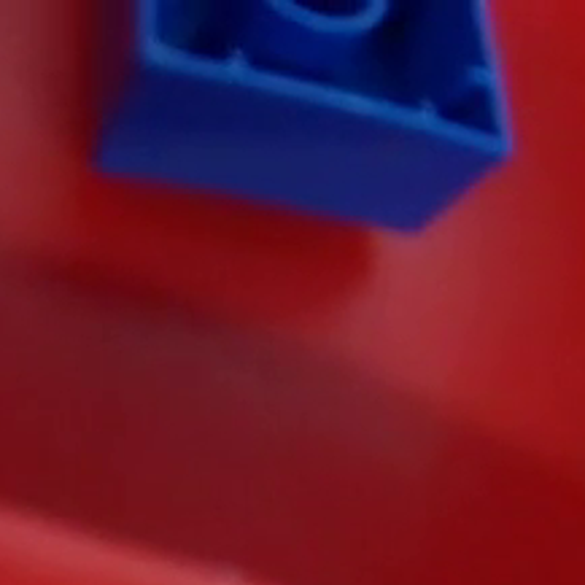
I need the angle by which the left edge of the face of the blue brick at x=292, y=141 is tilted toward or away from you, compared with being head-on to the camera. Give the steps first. Normal (right, down, forward): [-0.03, 0.91, -0.42]
Result: 1 degree away.
